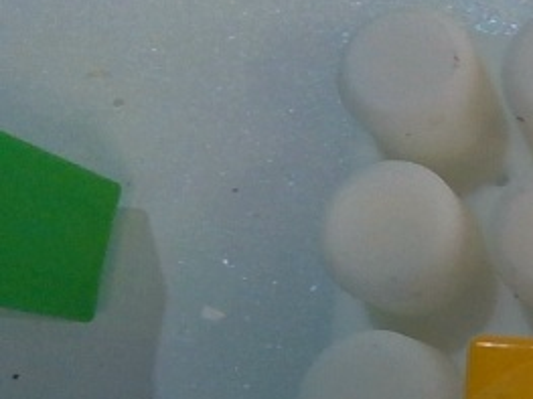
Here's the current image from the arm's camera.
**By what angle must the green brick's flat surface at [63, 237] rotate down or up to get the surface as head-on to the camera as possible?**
Turn it up by 7 degrees.

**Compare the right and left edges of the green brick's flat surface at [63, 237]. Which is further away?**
The right edge.

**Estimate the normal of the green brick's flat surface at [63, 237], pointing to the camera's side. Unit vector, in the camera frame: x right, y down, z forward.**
[0.90, 0.07, -0.44]

